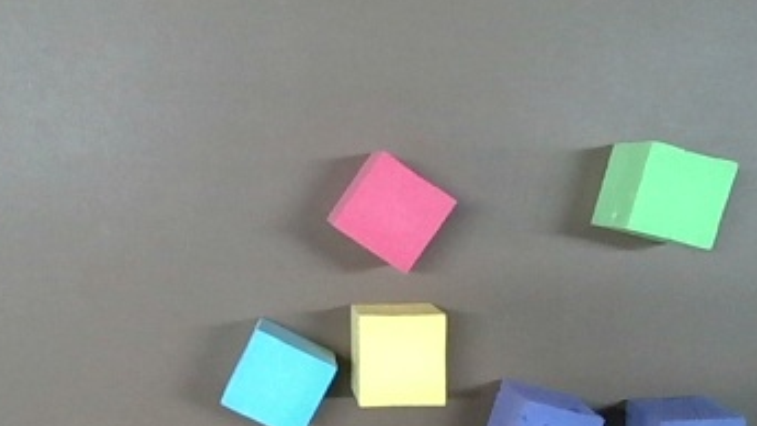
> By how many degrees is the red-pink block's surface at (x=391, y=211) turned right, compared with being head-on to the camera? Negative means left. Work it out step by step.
Normal (right, down, forward): (0.13, 0.04, -0.99)
Result: 8
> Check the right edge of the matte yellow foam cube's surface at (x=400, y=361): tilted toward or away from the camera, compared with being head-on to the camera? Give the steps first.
Normal (right, down, forward): (0.13, 0.04, -0.99)
Result: Away.
